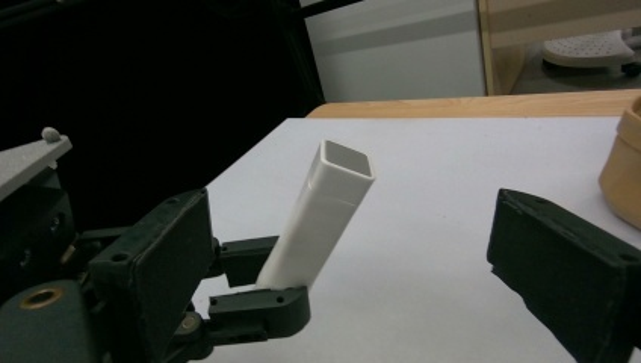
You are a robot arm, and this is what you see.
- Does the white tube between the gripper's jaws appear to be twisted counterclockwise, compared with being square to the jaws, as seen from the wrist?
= no
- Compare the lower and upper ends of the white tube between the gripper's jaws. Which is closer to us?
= upper
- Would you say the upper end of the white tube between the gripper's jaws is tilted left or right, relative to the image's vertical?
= right
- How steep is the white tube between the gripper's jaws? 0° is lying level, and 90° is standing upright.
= 46 degrees
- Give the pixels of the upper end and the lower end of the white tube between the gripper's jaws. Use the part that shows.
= (354, 148) and (275, 298)
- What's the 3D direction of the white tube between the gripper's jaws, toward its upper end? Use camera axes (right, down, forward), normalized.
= [0.40, -0.80, -0.46]
